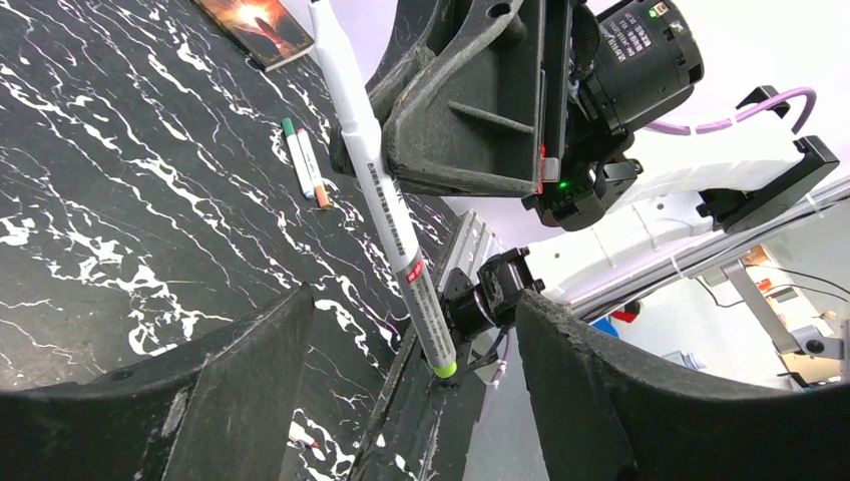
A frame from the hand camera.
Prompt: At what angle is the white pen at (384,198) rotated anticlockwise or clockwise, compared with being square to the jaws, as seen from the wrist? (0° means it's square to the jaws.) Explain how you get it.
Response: Ends: upper (313,0); lower (448,376)
Axis, lower to upper (right, down, forward): (-0.26, -0.81, -0.53)
Fingers: (0.00, -0.76, 0.65)
Result: 16 degrees anticlockwise

